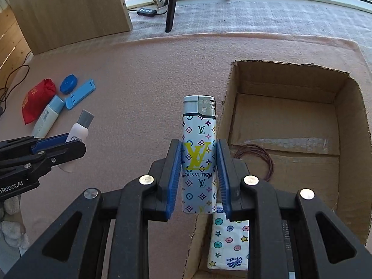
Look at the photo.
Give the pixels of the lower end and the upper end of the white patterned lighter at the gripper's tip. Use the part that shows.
(199, 213) and (200, 95)
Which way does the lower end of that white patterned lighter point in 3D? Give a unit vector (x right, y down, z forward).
x=-0.02, y=0.99, z=-0.13
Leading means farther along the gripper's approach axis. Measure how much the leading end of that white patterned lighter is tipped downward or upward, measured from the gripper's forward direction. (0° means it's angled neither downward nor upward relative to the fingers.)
55° up.
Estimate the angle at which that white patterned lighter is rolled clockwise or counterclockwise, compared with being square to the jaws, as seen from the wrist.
1° CW.
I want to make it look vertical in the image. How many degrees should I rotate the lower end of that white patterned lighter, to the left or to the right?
0°.
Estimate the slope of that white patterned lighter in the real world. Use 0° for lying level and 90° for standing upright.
13°.
